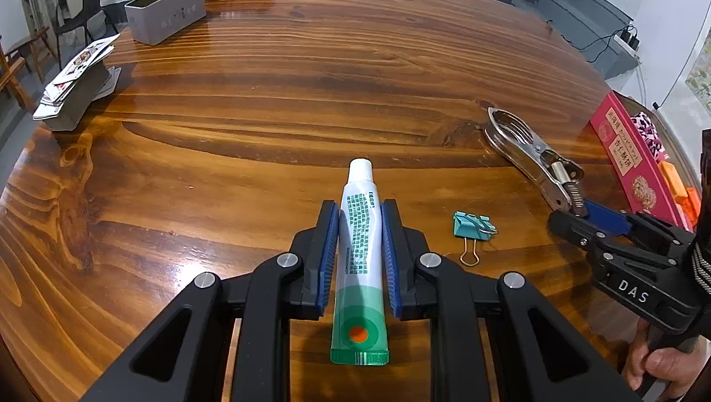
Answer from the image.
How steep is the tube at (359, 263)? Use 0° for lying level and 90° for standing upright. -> 7 deg
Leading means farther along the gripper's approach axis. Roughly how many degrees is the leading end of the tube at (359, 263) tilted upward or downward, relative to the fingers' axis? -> upward by 24 deg
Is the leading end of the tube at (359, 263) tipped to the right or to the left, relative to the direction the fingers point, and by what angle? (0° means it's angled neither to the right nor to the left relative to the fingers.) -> to the right by 1 deg
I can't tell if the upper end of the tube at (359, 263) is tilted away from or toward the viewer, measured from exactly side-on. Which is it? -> away from the viewer
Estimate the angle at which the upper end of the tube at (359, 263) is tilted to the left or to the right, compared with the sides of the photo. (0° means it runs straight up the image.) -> to the right by 1 deg
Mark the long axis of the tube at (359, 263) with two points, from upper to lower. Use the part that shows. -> (360, 158) and (358, 365)
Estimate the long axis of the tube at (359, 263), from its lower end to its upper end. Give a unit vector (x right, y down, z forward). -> x=0.02, y=-0.80, z=0.60
